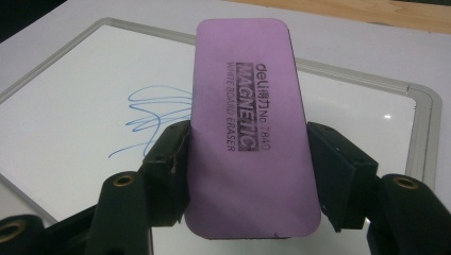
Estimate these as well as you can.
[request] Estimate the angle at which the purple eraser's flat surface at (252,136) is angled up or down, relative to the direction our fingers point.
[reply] up by 40°
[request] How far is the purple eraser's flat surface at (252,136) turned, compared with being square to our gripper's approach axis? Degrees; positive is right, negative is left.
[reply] -2
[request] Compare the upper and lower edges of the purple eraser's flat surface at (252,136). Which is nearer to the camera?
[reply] the lower edge
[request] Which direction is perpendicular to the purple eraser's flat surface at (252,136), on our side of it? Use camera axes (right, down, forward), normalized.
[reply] (-0.02, -0.37, -0.93)
